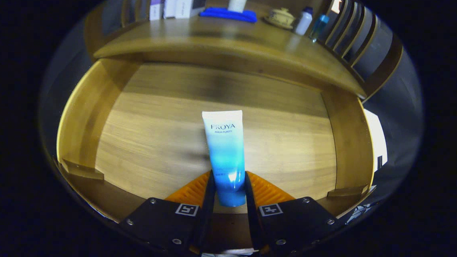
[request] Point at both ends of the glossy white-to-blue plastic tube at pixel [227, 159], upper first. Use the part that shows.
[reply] [222, 110] and [233, 207]
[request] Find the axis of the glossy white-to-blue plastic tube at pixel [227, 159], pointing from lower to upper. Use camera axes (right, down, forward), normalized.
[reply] (-0.09, -1.00, 0.01)
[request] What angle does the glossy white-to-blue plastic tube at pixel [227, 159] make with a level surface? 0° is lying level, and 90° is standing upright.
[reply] 17 degrees.
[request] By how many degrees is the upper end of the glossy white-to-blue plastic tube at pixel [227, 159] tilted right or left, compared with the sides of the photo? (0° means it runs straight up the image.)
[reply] Left by 6 degrees.
